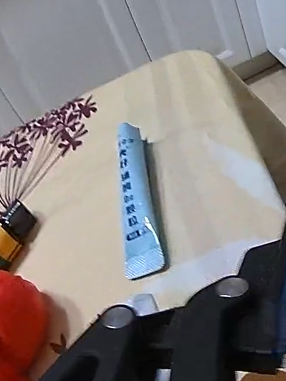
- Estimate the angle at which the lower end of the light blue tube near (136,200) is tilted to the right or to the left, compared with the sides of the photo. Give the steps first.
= Ends: lower (148,278); upper (130,122)
Result: 7 deg to the right
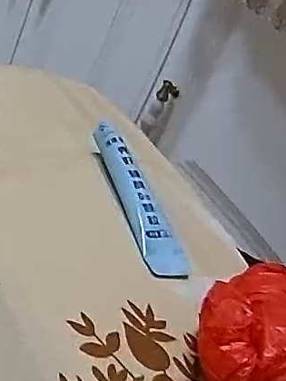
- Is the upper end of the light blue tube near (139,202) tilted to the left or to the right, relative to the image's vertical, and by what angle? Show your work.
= Ends: upper (100,123); lower (173,284)
Result: 24 deg to the left
